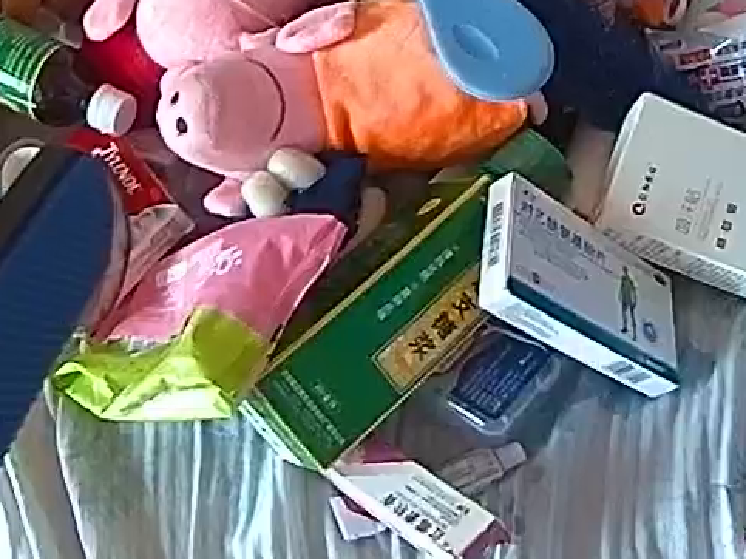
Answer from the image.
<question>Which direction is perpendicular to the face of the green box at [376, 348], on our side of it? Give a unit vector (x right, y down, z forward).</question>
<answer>[0.45, -0.07, -0.89]</answer>
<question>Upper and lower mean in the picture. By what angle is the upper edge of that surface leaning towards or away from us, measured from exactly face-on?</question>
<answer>1 deg away</answer>
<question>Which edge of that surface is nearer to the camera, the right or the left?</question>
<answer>left</answer>
